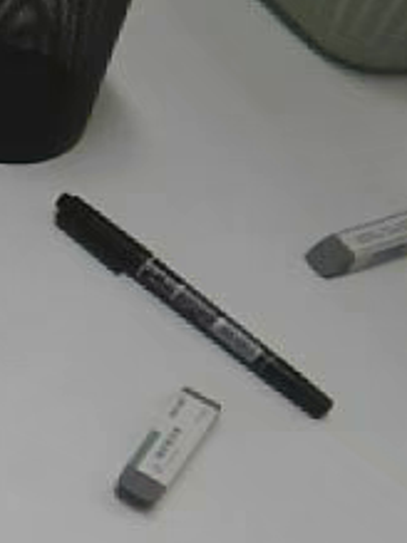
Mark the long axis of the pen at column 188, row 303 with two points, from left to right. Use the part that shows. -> column 57, row 201 and column 328, row 411
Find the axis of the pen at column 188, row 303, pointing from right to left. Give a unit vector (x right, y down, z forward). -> (-0.74, -0.61, 0.28)
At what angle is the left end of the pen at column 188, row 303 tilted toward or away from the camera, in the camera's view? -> 16° away from the camera
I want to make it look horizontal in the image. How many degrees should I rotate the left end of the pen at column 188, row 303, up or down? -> turn it 38° down
